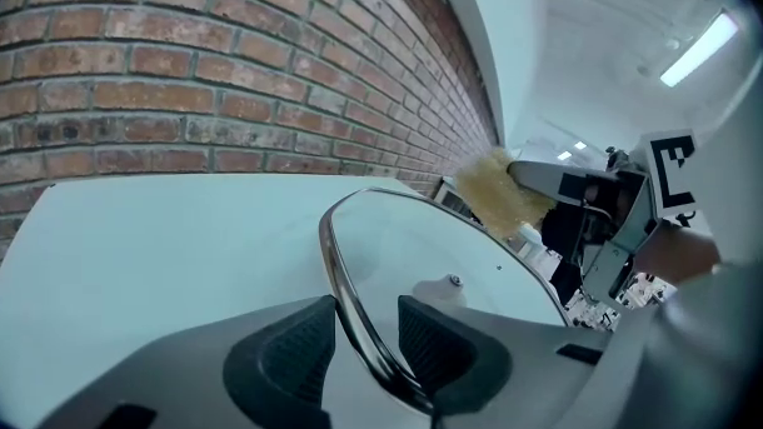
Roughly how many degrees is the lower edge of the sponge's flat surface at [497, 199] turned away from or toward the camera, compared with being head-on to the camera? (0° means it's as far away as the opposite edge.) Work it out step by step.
Normal (right, down, forward): (-0.50, 0.10, -0.86)
Result: Away by 2°

